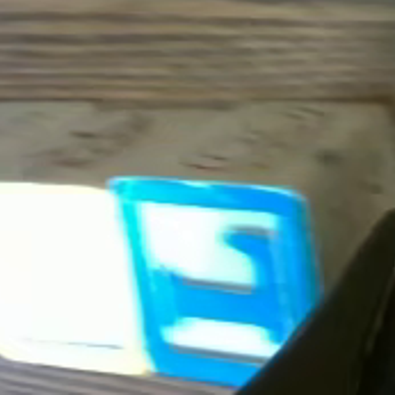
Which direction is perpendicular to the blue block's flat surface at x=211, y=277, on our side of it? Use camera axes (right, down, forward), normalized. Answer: [-0.54, 0.41, -0.73]
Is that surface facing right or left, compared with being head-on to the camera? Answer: left
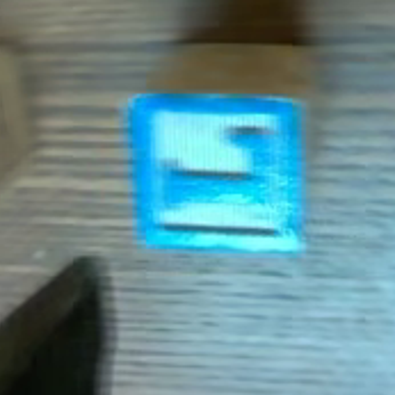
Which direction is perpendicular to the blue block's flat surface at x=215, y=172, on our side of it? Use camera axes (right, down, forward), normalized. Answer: [-0.21, 0.43, -0.88]
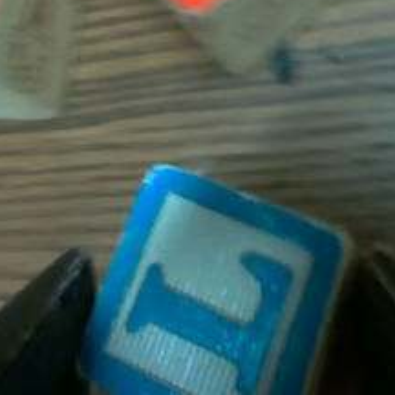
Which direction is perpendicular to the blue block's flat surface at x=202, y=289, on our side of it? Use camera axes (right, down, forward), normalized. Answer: [-0.24, -0.15, -0.96]
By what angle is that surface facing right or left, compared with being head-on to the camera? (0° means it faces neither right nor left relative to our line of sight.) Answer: 14 deg left
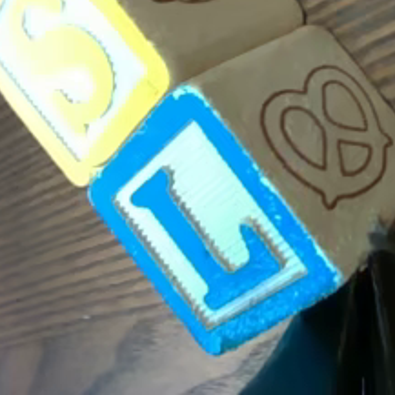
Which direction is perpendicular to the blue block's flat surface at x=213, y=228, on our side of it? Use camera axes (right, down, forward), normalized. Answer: [-0.62, 0.42, -0.67]
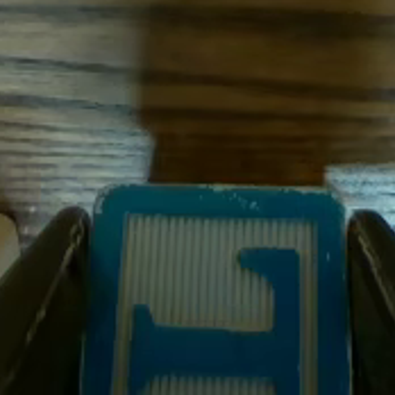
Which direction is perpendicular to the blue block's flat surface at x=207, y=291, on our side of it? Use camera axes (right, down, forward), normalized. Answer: [-0.05, -0.15, -0.99]
